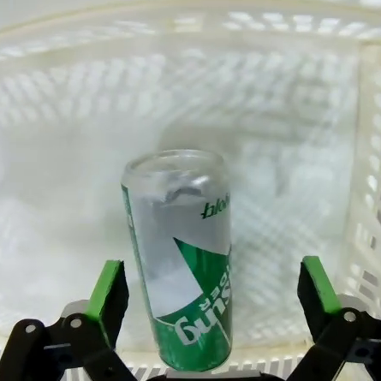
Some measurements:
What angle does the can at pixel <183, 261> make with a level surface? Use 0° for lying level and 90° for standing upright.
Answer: 3°
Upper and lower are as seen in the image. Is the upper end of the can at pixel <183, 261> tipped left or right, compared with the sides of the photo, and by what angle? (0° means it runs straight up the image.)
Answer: left by 6°
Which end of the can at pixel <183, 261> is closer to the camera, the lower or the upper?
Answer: the upper end
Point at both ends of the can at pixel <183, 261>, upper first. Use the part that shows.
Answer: <173, 150> and <195, 371>
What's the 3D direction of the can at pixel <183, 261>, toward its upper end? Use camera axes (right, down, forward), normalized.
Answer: (-0.06, -0.94, -0.33)
